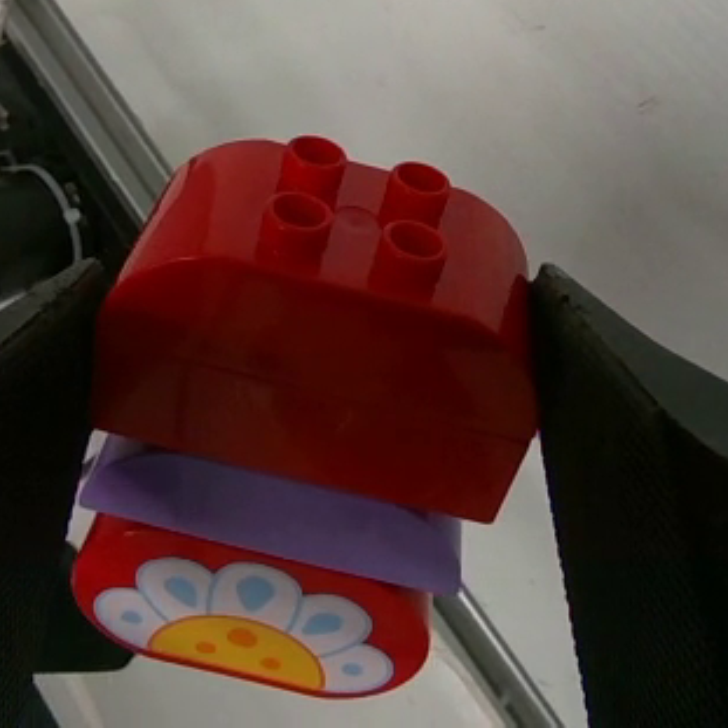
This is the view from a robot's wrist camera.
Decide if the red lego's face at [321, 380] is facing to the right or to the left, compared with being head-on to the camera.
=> to the left
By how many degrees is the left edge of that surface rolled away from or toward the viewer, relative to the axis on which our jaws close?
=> 4 degrees away from the viewer
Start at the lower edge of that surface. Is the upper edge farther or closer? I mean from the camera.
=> closer
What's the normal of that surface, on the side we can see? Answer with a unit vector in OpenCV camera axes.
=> x=-0.07, y=0.65, z=-0.75
